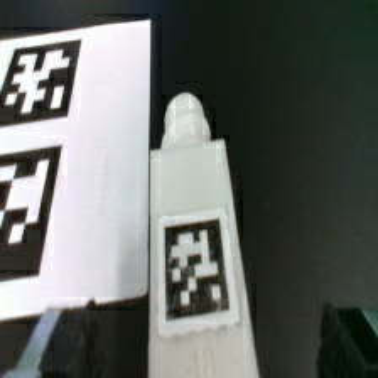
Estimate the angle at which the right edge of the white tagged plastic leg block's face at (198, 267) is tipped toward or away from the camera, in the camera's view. 0 degrees
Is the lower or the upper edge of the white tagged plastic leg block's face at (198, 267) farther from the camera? upper
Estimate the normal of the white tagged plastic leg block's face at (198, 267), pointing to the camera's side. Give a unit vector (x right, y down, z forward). [-0.03, -0.63, -0.77]
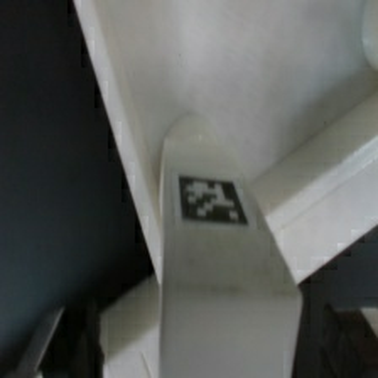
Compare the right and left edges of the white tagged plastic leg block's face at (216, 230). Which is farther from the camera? right
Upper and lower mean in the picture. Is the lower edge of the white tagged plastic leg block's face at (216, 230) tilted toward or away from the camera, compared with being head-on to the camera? toward
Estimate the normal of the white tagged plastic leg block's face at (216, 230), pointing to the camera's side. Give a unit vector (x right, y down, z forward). [0.09, -0.93, -0.36]
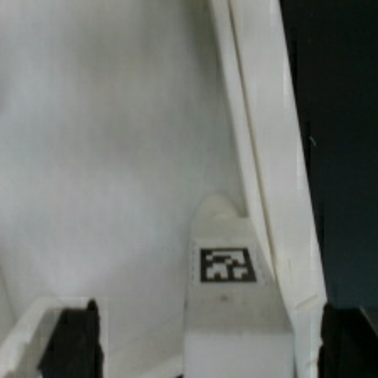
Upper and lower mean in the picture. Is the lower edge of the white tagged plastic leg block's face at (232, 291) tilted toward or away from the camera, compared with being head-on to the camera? toward
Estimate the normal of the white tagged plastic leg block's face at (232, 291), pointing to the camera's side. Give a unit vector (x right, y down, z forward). [-0.03, -0.98, -0.20]
